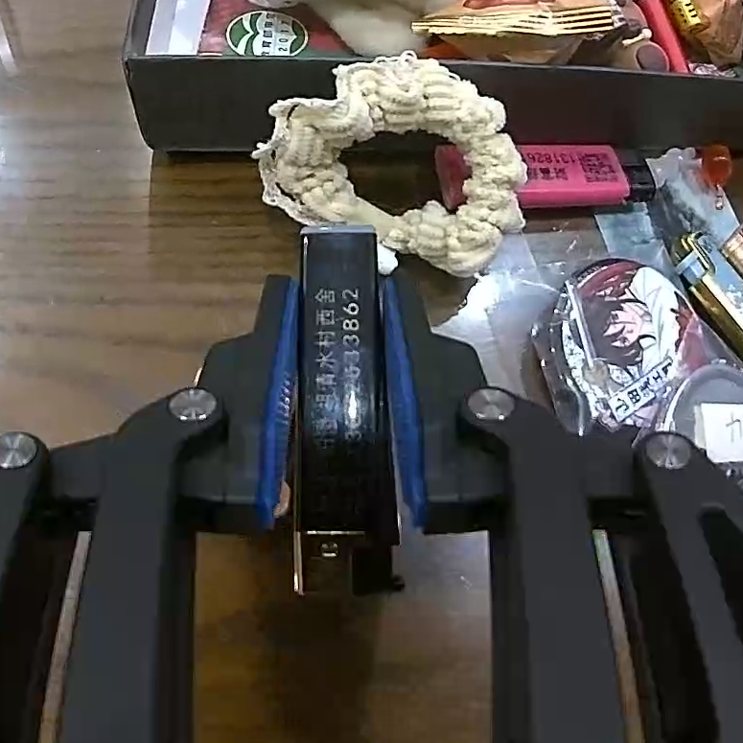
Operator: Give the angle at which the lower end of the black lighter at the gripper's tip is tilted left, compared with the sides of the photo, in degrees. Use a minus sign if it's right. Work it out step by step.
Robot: Ends: lower (347, 595); upper (338, 228)
Result: -1
